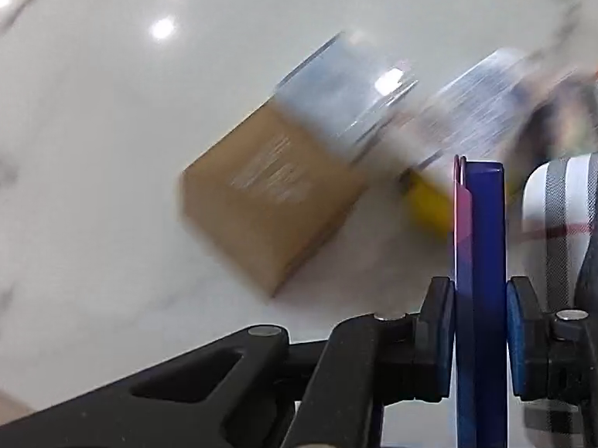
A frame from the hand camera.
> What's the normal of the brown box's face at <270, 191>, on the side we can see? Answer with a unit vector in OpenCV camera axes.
[0.15, -0.38, -0.91]
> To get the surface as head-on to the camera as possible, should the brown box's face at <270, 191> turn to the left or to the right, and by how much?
Turn it left by 7 degrees
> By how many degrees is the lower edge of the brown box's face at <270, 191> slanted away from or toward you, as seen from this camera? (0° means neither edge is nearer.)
Toward by 25 degrees
